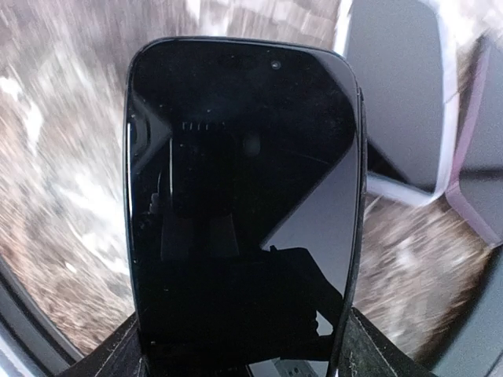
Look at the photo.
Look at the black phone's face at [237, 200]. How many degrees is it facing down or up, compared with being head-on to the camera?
7 degrees down
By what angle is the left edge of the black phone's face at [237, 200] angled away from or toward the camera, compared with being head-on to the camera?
3 degrees toward
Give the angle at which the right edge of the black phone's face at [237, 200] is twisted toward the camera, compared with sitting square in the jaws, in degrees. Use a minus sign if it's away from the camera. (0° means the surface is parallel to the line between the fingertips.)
-4
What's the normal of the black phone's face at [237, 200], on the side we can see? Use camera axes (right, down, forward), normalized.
x=0.10, y=0.08, z=-0.99
